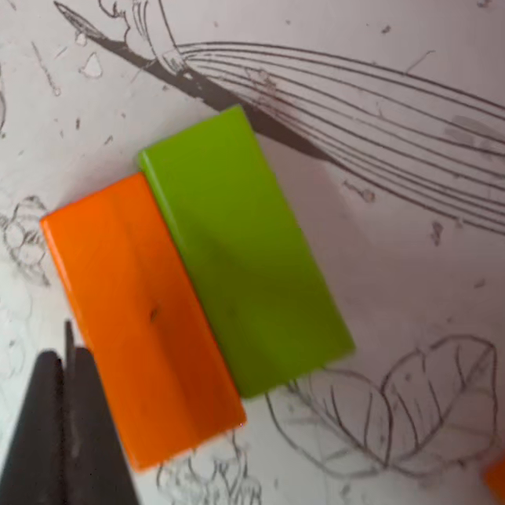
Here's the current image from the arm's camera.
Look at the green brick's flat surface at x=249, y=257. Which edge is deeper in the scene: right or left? right
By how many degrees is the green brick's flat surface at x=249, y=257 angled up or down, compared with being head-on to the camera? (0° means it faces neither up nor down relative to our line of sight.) down by 6 degrees
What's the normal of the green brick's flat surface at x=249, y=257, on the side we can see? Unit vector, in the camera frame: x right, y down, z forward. [0.23, 0.10, -0.97]
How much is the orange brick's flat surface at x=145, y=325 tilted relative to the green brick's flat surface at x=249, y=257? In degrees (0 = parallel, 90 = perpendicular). 1 degree
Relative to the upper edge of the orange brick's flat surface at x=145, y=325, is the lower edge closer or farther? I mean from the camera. farther
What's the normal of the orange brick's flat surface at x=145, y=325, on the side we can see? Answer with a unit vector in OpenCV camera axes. [0.24, 0.09, -0.97]
